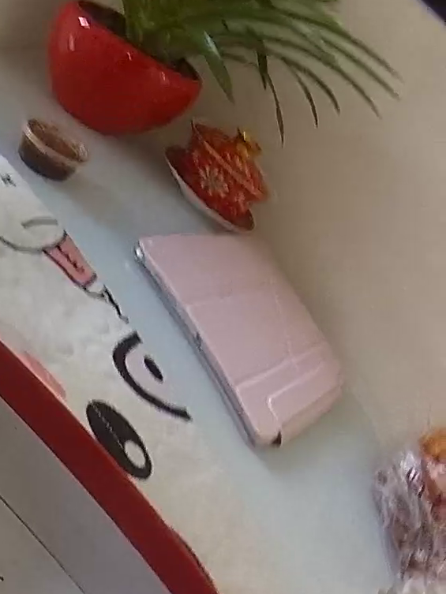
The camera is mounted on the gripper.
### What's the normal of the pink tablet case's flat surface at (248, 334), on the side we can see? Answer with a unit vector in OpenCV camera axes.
x=0.68, y=-0.59, z=-0.44

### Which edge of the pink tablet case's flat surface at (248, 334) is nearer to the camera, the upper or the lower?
the lower edge

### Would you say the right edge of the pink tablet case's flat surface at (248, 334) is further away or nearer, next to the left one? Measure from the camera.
further away

